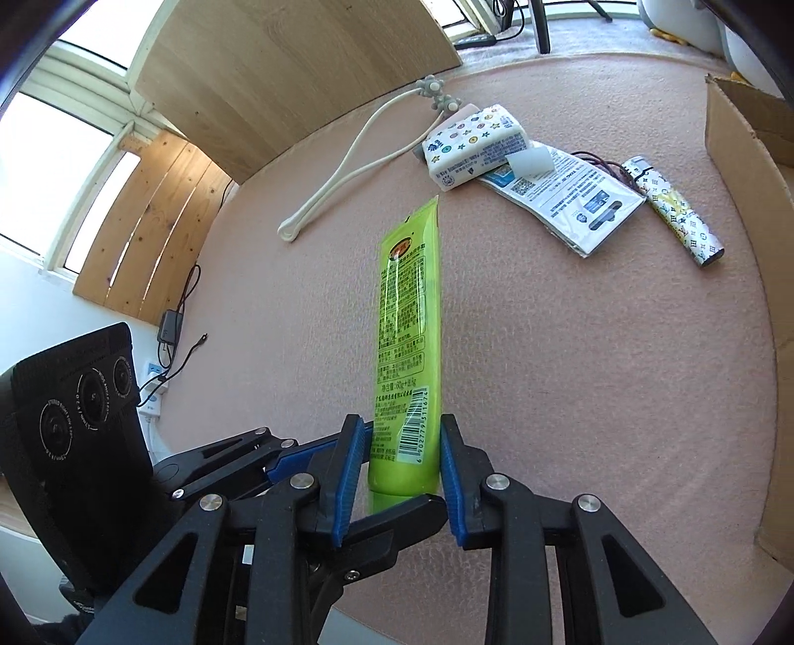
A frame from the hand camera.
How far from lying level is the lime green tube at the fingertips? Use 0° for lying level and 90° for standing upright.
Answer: 1 degree.
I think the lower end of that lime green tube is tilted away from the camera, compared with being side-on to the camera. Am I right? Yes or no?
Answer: No.
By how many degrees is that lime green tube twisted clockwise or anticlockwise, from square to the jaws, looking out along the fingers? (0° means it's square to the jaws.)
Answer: 2 degrees clockwise.
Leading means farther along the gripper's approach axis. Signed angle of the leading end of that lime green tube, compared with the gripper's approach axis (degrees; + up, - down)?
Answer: 56
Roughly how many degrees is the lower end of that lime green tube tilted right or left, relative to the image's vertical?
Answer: 2 degrees left.
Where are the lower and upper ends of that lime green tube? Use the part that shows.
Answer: column 401, row 513 and column 410, row 195
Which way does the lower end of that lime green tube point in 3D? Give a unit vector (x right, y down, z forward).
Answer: (-0.04, 0.92, -0.39)
